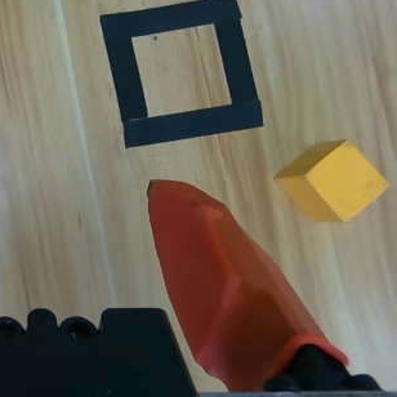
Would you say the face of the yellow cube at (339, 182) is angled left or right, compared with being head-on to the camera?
Right

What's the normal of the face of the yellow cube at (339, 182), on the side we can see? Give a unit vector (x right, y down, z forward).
[0.34, -0.03, -0.94]

